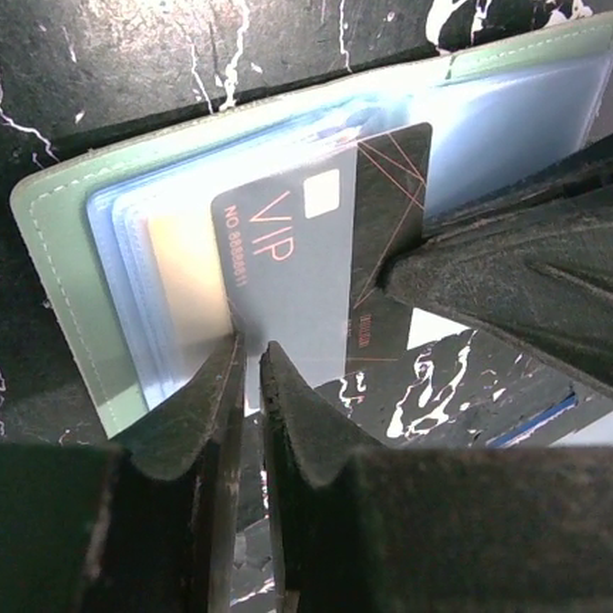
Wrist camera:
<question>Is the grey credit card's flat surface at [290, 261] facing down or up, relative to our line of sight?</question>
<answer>down</answer>
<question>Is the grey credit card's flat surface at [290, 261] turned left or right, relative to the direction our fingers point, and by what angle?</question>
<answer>right by 23 degrees</answer>
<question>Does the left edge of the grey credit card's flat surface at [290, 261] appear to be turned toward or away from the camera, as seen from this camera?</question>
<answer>toward</answer>
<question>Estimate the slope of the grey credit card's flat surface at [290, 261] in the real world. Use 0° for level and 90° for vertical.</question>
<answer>4 degrees</answer>
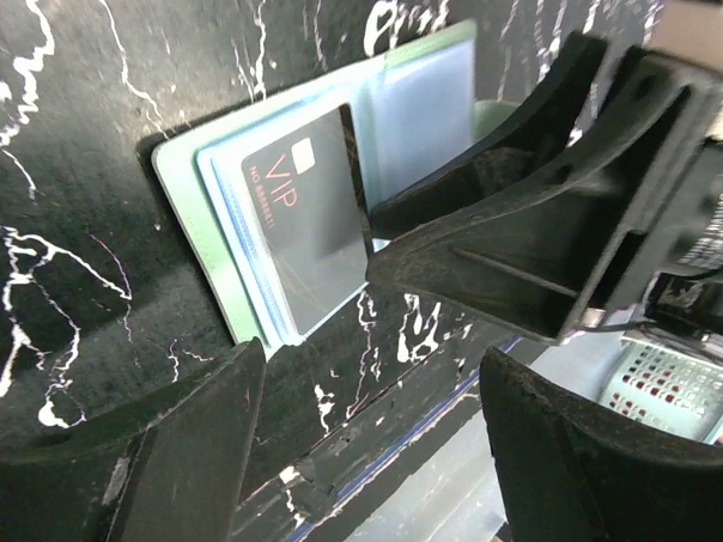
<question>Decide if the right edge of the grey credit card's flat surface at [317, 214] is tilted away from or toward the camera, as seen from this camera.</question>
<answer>away</answer>
